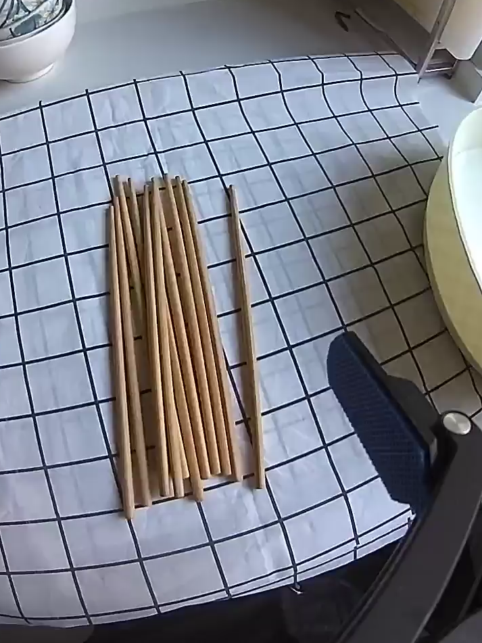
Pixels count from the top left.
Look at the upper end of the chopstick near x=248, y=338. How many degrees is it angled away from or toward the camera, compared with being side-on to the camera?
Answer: away from the camera by 15°
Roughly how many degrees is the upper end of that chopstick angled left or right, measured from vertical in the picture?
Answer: left by 6°
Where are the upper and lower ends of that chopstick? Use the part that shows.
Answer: x=229, y=186 and x=259, y=488
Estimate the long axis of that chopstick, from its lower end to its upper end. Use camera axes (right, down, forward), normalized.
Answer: [-0.11, -0.96, 0.26]
